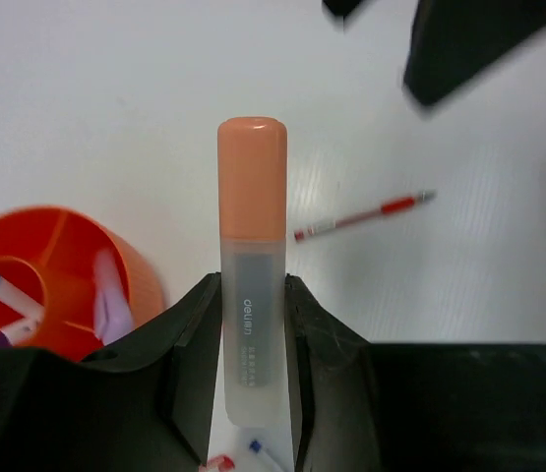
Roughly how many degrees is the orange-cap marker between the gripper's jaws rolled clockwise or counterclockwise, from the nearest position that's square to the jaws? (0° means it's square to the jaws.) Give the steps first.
Ends: upper 248,117; lower 255,426
Axis, lower to upper (right, down, forward): [-0.01, -0.98, -0.18]
Fingers: [-0.02, -0.76, 0.64]
Result: 0 degrees.
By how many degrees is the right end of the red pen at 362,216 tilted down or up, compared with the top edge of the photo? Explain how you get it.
Ends: right 436,194; left 294,236
Result: Up by 17 degrees.
